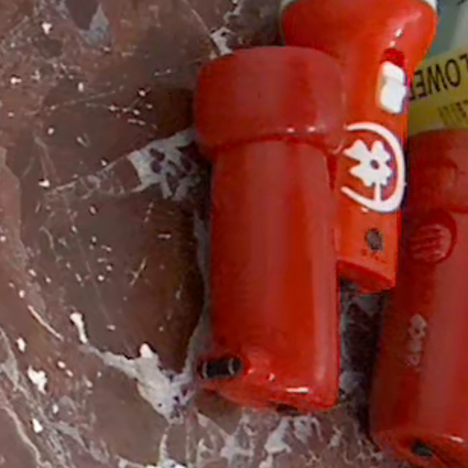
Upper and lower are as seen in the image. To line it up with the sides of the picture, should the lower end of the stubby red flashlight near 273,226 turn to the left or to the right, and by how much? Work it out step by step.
Ends: lower 270,408; upper 276,46
Result: turn it to the right by 1 degree
